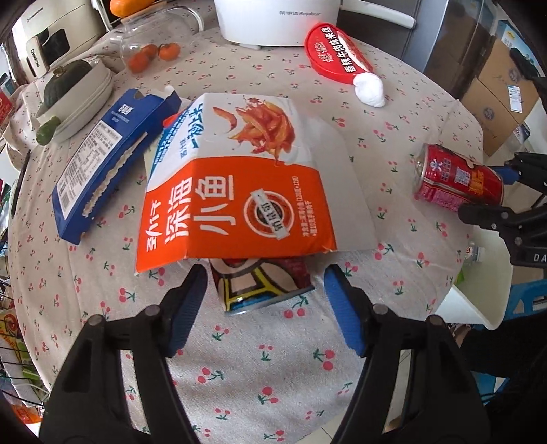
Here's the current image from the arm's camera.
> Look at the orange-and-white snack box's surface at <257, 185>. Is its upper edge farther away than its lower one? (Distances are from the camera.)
Yes.
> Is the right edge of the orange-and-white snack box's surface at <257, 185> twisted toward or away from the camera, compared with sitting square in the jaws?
Away.
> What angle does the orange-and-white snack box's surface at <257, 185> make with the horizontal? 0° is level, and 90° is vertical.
14 degrees.
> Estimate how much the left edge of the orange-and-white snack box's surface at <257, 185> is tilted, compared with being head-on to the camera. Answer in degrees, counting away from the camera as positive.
-12
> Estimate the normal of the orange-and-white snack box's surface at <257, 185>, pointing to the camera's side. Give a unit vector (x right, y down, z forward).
[0.25, -0.39, -0.89]
